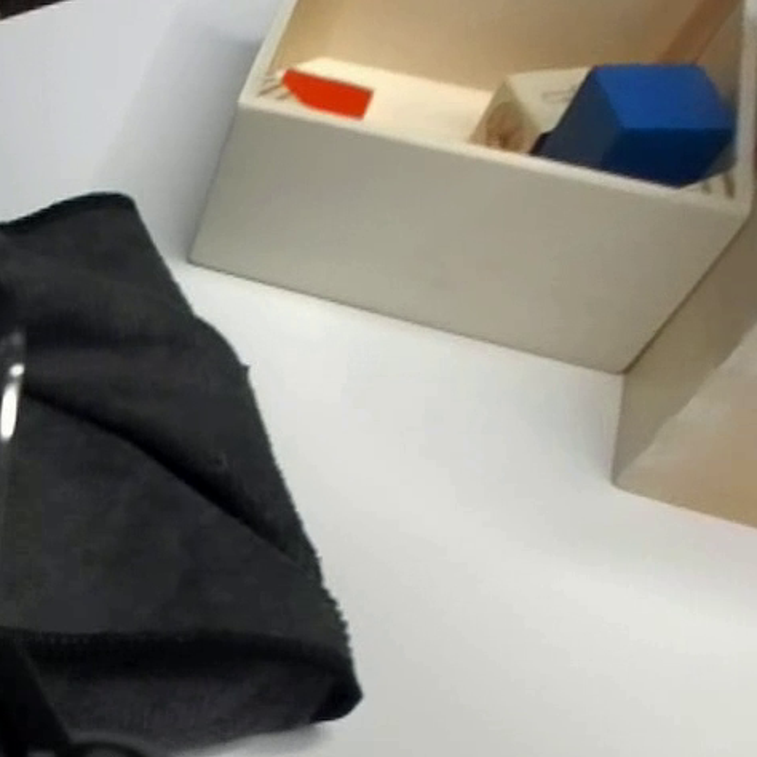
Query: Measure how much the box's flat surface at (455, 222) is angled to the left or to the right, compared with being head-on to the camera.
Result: 6° left.
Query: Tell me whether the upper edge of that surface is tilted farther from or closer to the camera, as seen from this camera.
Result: Closer.
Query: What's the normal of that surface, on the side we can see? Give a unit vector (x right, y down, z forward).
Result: x=-0.14, y=0.69, z=-0.72
